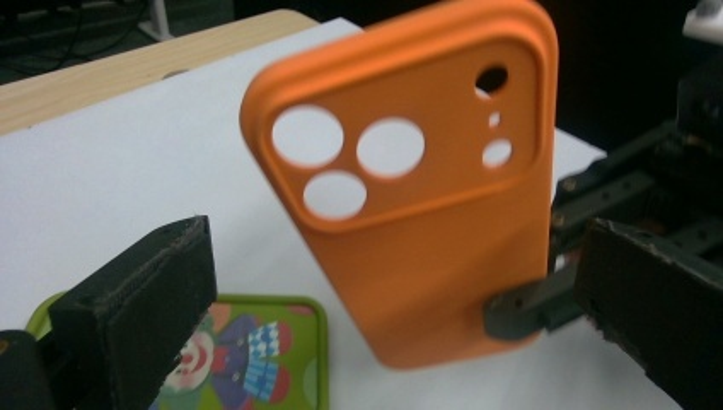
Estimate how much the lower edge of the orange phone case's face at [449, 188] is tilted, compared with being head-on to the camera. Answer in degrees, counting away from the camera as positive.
34

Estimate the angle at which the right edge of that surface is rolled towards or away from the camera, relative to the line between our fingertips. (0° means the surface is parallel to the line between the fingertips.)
6 degrees away

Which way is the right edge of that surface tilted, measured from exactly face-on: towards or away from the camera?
away

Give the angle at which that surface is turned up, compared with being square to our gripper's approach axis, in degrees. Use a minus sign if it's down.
-17

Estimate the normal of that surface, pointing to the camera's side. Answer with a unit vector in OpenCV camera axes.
[0.11, 0.57, -0.81]

